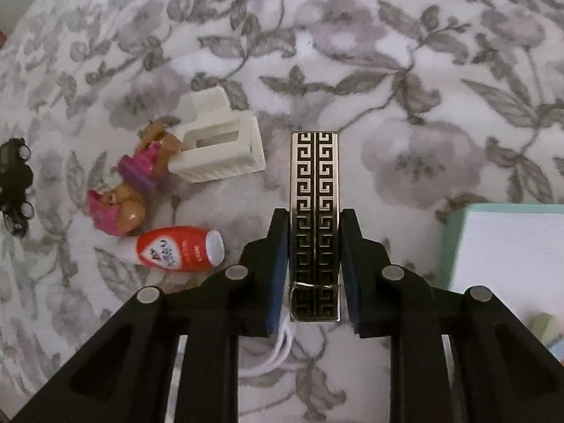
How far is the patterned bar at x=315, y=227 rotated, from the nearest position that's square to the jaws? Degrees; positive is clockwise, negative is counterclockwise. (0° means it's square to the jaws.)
-1
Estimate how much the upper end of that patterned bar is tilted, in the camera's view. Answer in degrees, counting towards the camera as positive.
-2
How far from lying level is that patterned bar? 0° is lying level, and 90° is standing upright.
3°.
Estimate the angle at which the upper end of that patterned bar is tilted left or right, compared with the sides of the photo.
1° left.
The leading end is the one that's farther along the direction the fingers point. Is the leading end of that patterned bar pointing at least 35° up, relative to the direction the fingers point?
Yep.
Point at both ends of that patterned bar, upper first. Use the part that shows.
x=313, y=131 and x=317, y=322
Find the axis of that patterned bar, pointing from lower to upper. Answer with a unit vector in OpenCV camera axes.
x=0.00, y=-1.00, z=0.09
